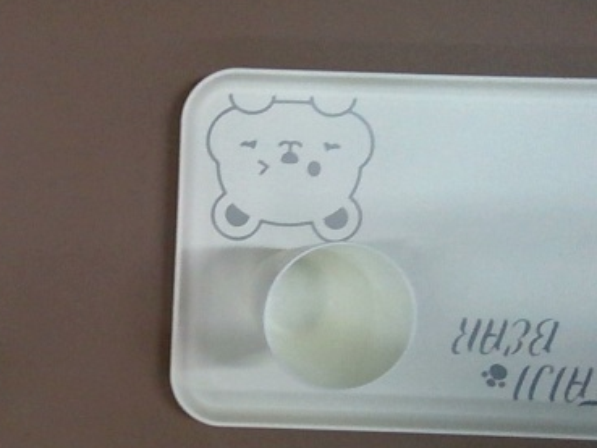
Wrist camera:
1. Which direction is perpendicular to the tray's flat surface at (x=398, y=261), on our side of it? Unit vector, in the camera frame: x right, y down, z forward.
x=0.30, y=0.03, z=-0.95
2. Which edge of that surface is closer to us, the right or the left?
Left.
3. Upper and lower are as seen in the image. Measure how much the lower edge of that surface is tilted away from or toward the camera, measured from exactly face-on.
5 degrees away.
